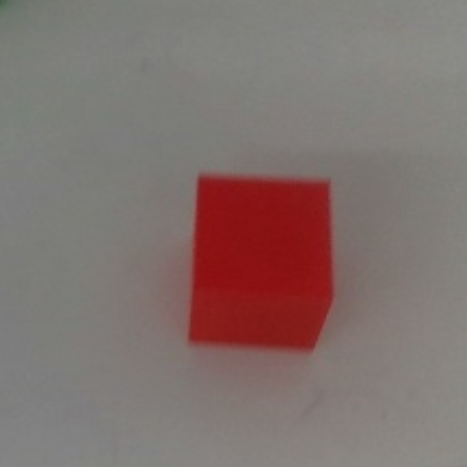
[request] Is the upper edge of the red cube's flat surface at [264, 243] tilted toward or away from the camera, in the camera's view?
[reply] away
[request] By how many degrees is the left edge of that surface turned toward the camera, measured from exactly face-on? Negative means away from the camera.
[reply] 7
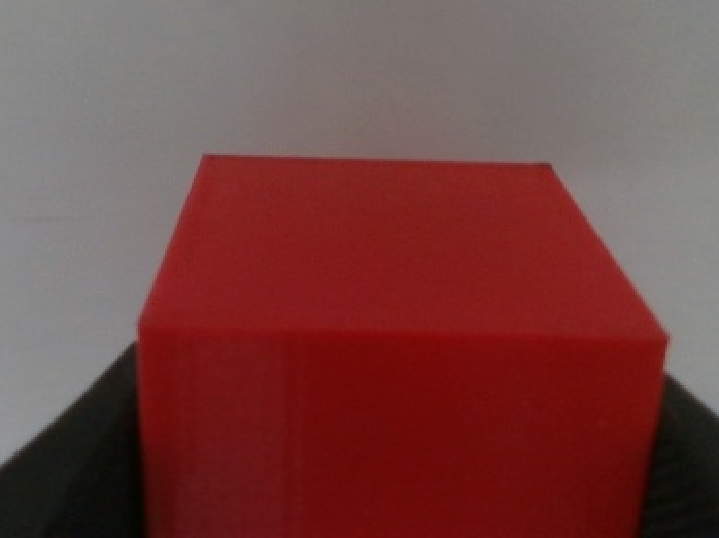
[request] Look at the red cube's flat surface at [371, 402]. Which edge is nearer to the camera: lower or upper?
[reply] upper
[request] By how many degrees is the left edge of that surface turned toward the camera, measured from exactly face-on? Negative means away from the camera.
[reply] 5
